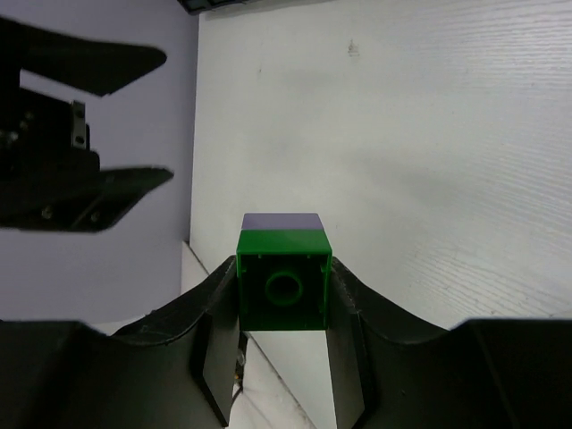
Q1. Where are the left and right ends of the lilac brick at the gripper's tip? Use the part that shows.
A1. 242,221 and 323,221

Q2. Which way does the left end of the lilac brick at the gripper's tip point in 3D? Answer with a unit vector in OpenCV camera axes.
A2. [-0.99, 0.00, -0.16]

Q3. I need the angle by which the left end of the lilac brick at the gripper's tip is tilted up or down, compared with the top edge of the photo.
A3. 0 degrees

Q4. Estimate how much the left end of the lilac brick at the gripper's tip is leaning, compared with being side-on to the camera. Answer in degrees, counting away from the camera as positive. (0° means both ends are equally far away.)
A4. -9

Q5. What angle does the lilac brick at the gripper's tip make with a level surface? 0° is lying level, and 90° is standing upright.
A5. 68 degrees

